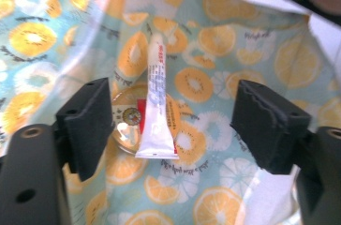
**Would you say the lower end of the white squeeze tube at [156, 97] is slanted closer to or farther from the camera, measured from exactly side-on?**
Closer

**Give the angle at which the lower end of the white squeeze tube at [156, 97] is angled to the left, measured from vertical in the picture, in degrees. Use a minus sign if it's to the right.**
0

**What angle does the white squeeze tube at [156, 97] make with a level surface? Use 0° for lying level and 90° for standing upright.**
2°

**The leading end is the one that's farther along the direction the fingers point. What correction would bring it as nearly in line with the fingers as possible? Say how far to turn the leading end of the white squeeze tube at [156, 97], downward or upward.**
Turn it down by 50°

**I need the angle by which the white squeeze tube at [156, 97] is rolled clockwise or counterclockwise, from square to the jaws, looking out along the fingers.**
0°

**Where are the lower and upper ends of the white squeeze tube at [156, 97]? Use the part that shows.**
[156, 159] and [156, 33]

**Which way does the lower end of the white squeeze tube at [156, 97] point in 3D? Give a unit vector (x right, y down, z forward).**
(0.02, 0.93, -0.38)

